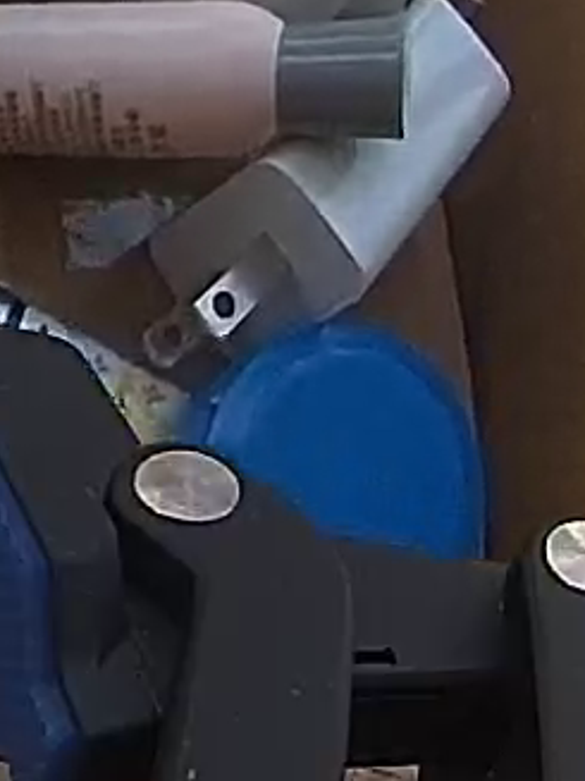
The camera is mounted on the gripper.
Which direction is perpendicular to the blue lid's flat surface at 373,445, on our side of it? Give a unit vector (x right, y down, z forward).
x=0.57, y=-0.25, z=-0.78

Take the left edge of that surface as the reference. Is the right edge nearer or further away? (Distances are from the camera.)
further away

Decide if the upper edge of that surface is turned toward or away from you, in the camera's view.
away

